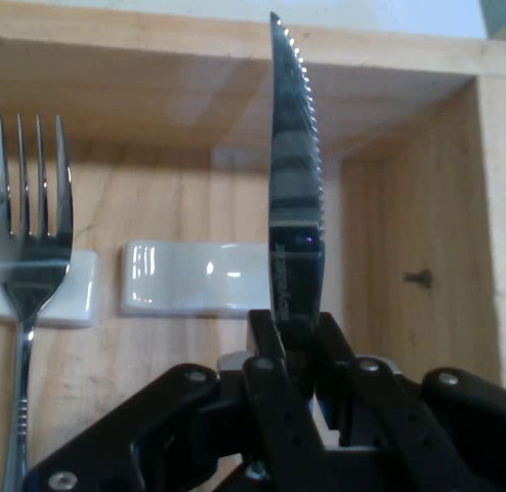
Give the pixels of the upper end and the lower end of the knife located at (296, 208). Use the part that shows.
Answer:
(297, 10) and (296, 397)
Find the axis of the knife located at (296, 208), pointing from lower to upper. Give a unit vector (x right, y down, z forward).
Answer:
(0.00, -1.00, -0.10)
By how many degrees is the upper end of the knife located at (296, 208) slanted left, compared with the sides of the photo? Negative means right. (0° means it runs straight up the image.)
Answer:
0
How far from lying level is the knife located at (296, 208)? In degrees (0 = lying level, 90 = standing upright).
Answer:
21 deg.
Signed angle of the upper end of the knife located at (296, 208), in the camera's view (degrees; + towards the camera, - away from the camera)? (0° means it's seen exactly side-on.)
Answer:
2
